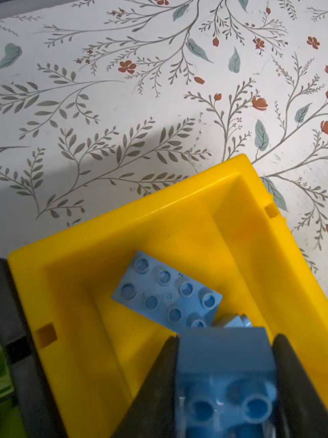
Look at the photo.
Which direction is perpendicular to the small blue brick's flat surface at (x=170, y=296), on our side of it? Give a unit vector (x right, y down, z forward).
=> [0.00, -0.23, -0.97]
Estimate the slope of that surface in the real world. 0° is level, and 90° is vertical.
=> 3 deg
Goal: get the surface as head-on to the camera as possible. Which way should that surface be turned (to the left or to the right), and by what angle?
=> turn it 1 deg left
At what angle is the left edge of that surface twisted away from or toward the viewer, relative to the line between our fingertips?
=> 12 deg toward
